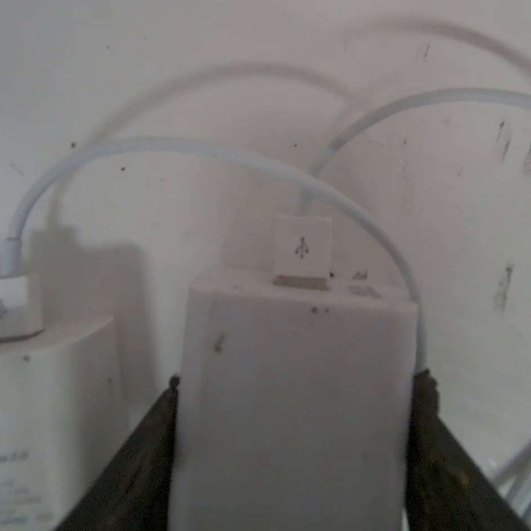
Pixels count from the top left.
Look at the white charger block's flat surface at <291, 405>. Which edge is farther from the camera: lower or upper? The lower edge.
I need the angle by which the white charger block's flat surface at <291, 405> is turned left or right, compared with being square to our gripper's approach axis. 2 degrees left.
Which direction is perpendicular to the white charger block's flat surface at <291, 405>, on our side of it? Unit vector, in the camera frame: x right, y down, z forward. [-0.07, 0.15, -0.99]
